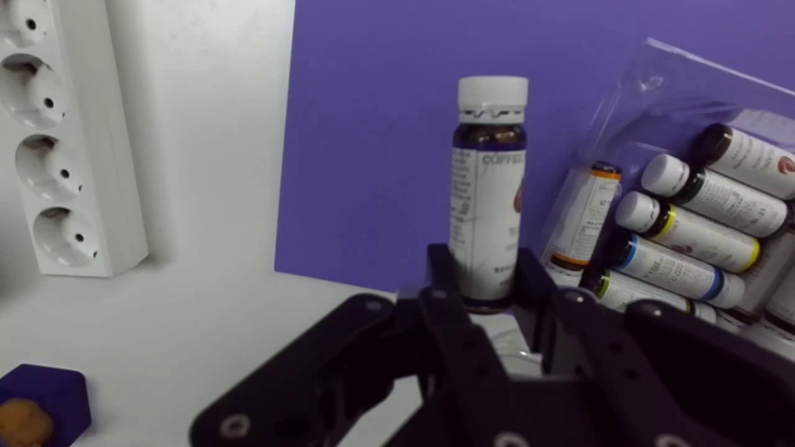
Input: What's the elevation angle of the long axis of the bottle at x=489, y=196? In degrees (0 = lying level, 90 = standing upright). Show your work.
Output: Ends: lower x=483, y=312; upper x=495, y=76
Axis, upper to lower (right, down, forward): (0.01, 0.96, 0.27)
Up: (-0.09, 0.32, -0.94)
Result: 3°.
